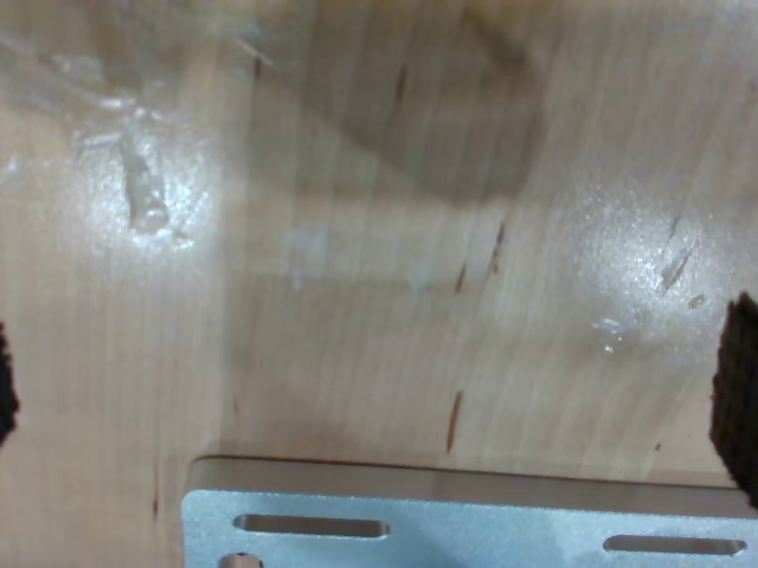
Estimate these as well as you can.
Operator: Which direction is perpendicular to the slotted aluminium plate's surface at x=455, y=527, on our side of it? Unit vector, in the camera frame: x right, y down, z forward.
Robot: x=0.03, y=0.56, z=-0.83
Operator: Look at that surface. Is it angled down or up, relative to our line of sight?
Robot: Down
